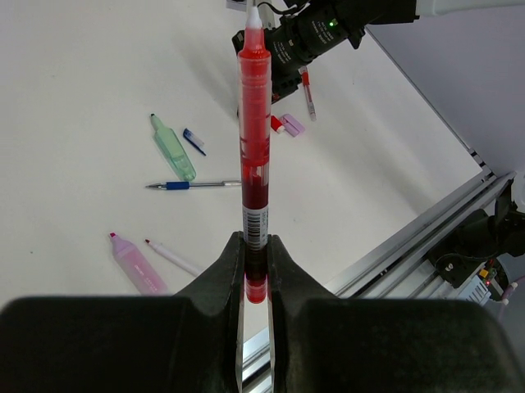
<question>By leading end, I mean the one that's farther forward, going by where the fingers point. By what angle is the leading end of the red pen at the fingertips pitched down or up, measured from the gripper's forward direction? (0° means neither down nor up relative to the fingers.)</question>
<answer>Up by 74°.</answer>
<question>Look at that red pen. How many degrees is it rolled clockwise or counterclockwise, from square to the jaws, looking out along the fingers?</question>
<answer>0°.</answer>
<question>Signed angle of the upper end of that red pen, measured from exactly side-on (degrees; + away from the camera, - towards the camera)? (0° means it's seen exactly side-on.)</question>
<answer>-32</answer>
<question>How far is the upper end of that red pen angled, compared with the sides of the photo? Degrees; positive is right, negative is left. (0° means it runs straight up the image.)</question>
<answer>0</answer>
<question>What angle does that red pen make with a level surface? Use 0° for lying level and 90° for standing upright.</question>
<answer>55°.</answer>
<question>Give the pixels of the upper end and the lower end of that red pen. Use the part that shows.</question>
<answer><254, 6> and <255, 302></answer>
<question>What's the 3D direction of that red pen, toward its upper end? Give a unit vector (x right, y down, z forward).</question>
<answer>x=0.01, y=-0.84, z=-0.54</answer>
